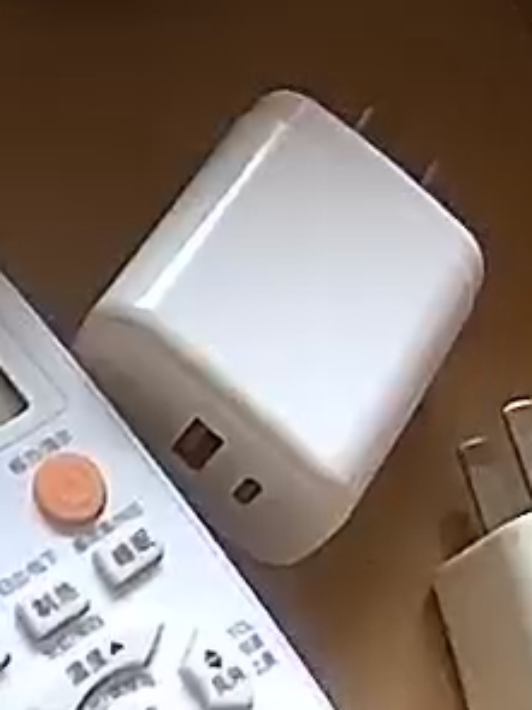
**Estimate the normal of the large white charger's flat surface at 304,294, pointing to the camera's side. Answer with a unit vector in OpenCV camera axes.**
[0.40, -0.43, -0.81]

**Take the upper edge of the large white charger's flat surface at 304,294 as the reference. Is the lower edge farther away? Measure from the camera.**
nope

